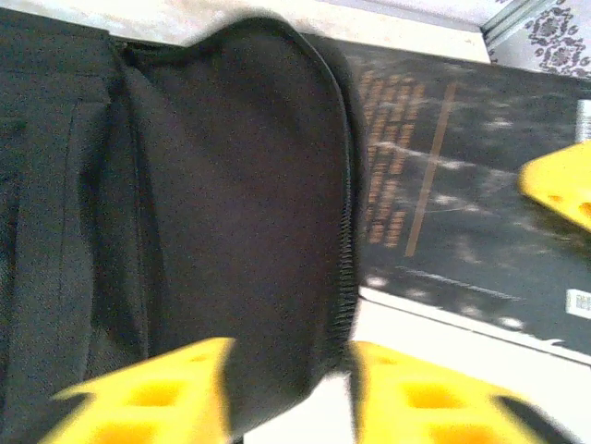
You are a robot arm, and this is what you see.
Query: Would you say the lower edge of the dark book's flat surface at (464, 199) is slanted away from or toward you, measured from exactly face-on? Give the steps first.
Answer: Normal (right, down, forward): x=-0.10, y=-0.36, z=-0.93
Result: Toward me
